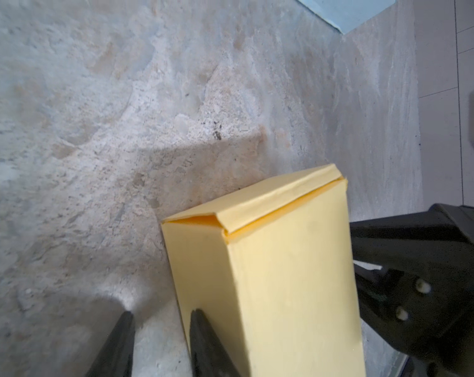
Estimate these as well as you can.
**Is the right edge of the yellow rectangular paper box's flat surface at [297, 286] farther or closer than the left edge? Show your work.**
Normal (right, down, forward): [0.76, -0.05, -0.65]
Result: Farther

